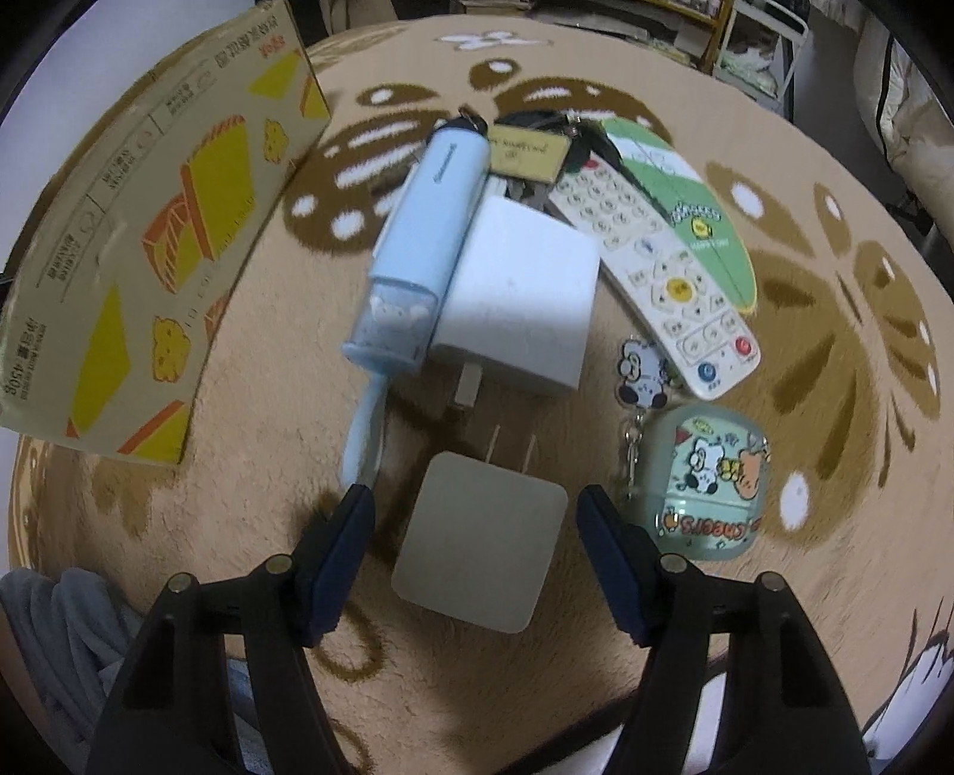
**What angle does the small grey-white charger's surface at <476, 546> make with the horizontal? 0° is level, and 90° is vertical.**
3 deg.

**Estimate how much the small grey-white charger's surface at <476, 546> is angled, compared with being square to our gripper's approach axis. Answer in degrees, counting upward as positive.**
32

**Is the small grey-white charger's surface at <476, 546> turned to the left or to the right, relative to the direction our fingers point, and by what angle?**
4 deg to the left.

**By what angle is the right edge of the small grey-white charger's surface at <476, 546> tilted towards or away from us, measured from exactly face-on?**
3 deg towards us.

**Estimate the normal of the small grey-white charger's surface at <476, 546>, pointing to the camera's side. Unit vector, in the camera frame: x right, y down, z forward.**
x=-0.05, y=-0.32, z=-0.95

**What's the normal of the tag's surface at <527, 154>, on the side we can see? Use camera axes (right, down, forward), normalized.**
x=-0.25, y=-0.05, z=-0.97

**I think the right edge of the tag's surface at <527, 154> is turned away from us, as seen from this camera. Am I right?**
No.

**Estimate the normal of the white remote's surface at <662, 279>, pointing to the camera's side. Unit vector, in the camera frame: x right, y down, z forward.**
x=-0.14, y=-0.26, z=-0.96

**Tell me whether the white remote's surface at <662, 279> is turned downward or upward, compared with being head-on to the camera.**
Upward.

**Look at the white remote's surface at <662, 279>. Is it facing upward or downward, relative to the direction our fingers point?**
Upward.

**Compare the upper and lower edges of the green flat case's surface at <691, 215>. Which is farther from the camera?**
The upper edge.

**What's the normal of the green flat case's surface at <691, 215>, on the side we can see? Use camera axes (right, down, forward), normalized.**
x=-0.08, y=-0.28, z=-0.96

